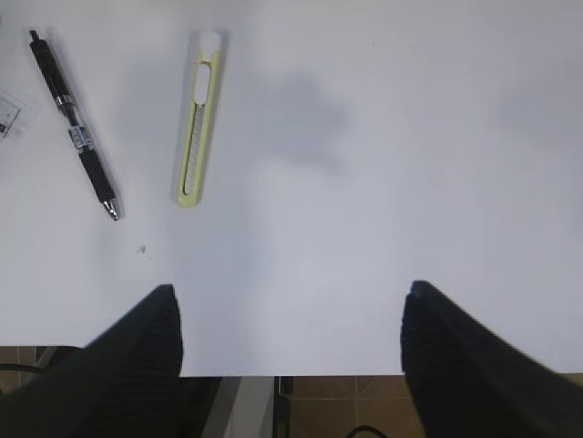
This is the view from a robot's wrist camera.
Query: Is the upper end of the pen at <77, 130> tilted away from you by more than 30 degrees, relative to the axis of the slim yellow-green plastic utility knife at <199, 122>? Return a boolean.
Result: False
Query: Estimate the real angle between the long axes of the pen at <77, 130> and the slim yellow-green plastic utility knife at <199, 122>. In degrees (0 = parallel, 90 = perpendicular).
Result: 31 degrees
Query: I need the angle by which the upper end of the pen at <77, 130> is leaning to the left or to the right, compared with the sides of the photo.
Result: Left by 24 degrees
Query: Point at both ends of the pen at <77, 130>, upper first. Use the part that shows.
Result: <32, 30> and <117, 219>
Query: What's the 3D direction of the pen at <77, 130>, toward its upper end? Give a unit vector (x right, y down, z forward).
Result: (-0.39, -0.92, -0.10)
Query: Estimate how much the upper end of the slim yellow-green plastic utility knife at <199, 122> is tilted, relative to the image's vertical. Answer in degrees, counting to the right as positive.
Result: 7
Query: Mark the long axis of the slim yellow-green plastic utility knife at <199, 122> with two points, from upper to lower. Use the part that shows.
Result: <209, 31> and <188, 207>
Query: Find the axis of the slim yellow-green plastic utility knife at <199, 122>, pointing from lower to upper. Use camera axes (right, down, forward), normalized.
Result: (0.15, -0.98, -0.14)
